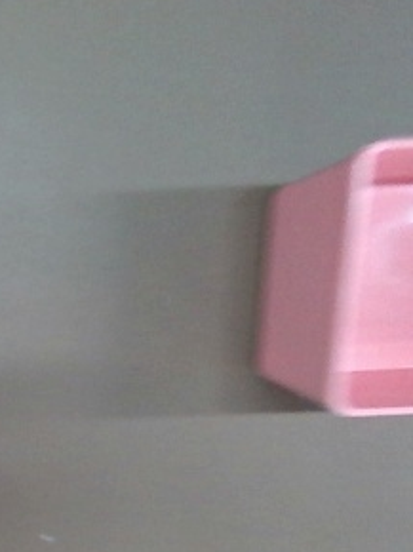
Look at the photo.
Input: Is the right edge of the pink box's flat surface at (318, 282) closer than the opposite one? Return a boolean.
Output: true
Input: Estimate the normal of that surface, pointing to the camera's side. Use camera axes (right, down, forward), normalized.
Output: x=-0.93, y=0.00, z=-0.36
